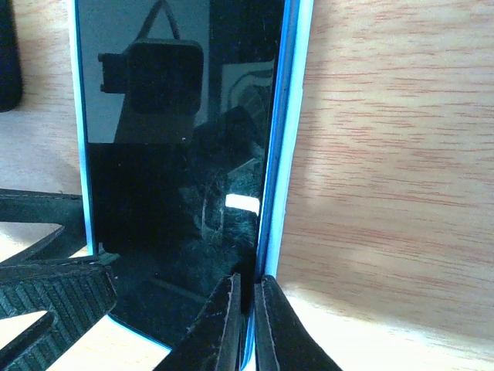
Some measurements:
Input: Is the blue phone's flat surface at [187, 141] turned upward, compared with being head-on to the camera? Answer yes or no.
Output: no
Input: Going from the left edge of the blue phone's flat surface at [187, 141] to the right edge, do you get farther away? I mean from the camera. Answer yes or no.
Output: no
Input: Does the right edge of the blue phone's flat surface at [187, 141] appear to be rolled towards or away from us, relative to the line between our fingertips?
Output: towards
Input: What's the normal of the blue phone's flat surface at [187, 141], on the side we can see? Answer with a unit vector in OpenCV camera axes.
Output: x=-0.37, y=0.26, z=-0.89
